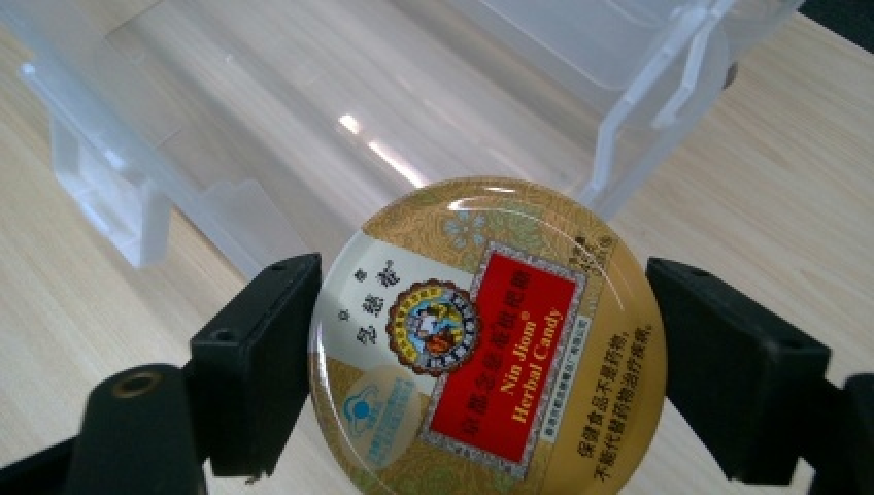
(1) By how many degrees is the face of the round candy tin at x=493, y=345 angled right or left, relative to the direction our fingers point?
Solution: right by 1°
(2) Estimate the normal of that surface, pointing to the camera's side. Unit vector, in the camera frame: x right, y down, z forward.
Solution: [0.03, -0.18, -0.98]
